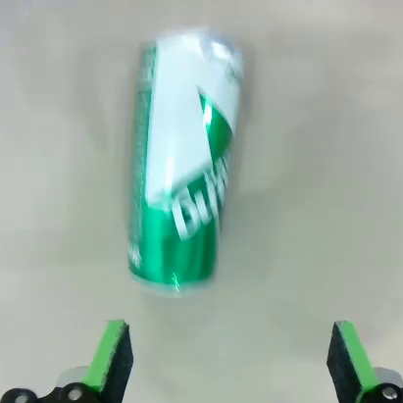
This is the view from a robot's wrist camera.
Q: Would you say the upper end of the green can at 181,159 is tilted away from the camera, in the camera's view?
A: No
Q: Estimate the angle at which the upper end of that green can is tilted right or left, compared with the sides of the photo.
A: Right by 7 deg
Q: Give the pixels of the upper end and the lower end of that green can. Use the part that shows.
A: 199,30 and 168,289
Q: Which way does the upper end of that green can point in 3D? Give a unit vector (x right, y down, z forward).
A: (0.12, -0.97, -0.23)
